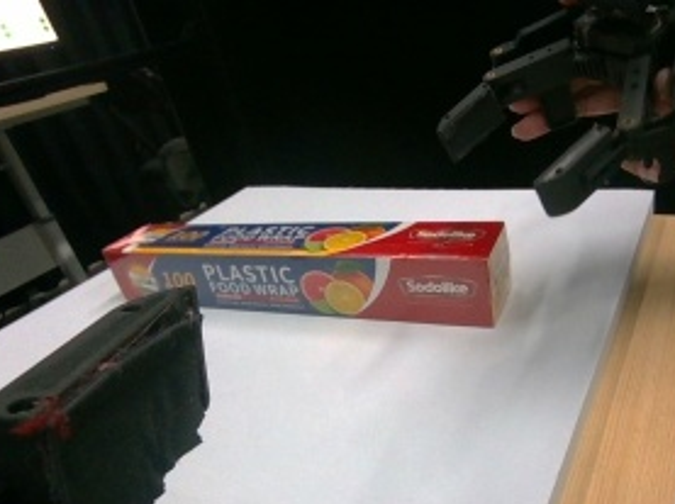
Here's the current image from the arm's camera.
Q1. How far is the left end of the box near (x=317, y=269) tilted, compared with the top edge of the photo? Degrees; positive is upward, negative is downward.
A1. 3

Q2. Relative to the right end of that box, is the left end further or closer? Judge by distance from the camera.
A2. further

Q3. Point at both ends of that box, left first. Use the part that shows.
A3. (x=103, y=259) and (x=508, y=279)

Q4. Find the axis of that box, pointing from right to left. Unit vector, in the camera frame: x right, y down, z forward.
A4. x=-0.87, y=-0.03, z=0.50

